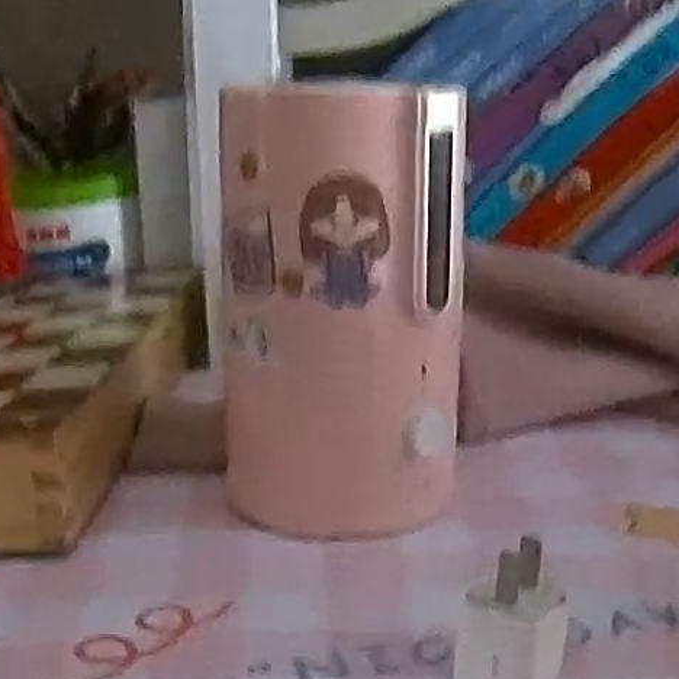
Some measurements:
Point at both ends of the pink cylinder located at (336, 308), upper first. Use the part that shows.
(322, 82) and (349, 537)
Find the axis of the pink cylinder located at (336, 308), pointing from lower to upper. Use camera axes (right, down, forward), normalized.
(-0.06, -0.96, -0.27)
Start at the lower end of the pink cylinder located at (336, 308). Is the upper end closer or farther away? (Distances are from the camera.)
Closer
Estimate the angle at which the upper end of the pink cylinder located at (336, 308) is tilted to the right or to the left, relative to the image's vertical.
Left by 3 deg
